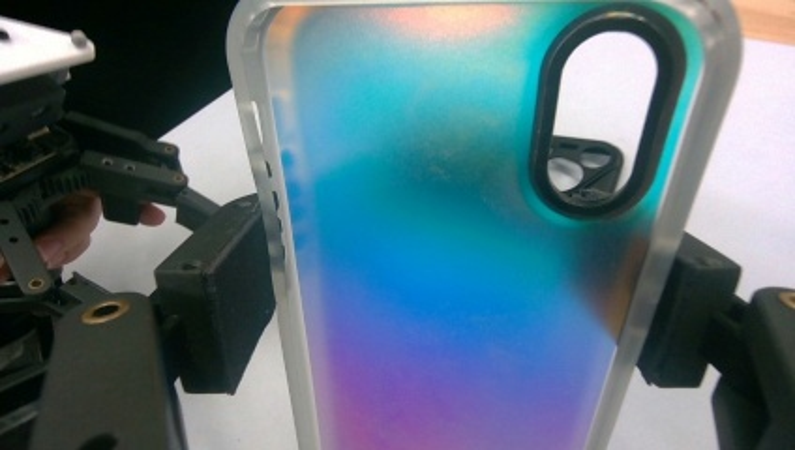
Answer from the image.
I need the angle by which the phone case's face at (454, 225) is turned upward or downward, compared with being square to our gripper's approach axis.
6 deg down.
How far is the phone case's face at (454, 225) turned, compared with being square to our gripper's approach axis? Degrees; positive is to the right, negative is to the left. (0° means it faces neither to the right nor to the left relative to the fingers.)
-8
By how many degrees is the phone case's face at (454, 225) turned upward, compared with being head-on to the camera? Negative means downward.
-23
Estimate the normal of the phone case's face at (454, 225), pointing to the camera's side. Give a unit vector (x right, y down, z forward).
[-0.13, 0.39, -0.91]
